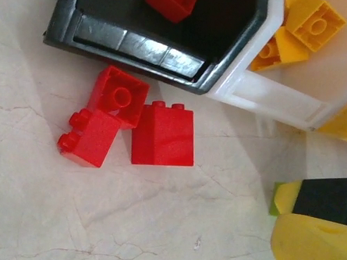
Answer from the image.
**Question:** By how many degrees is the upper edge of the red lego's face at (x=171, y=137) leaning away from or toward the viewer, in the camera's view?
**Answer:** away by 5 deg

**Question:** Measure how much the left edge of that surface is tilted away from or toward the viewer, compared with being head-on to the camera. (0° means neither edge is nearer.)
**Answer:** toward by 35 deg

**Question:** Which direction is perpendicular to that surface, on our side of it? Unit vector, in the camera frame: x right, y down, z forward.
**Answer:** (0.58, -0.10, -0.81)

